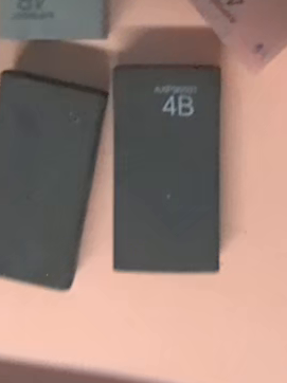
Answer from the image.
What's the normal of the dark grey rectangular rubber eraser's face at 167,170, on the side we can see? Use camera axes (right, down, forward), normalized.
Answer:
[-0.06, 0.28, -0.96]
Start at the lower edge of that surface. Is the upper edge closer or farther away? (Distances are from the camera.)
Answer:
Closer
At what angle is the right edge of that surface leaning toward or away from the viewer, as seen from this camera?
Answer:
2 deg toward
